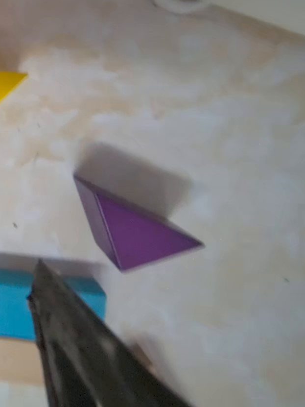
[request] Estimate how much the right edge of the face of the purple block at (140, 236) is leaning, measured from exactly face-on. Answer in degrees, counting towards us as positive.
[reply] -29
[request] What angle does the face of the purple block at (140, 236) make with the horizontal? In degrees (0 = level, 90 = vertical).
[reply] 2 degrees
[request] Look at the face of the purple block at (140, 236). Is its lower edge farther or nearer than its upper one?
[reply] farther
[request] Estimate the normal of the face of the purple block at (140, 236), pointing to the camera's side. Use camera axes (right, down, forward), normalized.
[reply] x=0.49, y=0.26, z=-0.83
